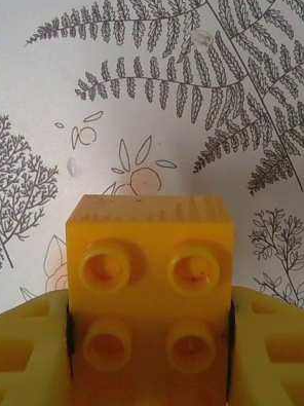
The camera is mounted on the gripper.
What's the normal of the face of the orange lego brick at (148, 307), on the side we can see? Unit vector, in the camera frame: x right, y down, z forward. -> x=0.01, y=0.24, z=-0.97
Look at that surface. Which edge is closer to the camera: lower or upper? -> the upper edge
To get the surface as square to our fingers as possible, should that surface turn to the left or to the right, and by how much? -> turn it to the right by 1°
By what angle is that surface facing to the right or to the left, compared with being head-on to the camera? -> 0°
